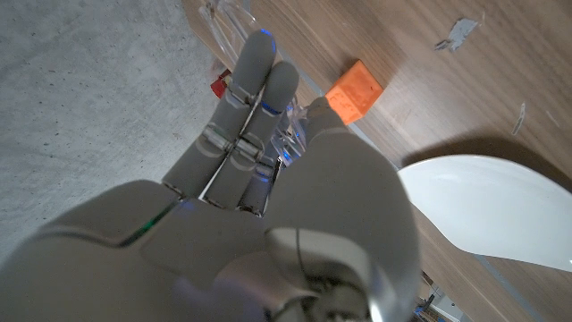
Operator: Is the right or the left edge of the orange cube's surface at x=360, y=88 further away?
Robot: right
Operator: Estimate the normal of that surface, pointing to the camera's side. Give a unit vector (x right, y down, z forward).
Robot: x=0.28, y=-0.06, z=-0.96
